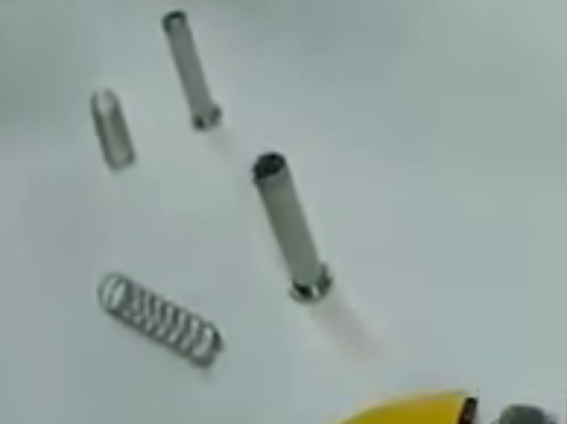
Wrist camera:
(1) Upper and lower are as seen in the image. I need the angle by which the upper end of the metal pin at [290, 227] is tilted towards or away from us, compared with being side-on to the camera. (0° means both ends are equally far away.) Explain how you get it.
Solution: Ends: upper [265, 154]; lower [318, 299]
Axis, lower to upper (right, down, forward): x=-0.25, y=-0.68, z=-0.69
Result: towards by 46°
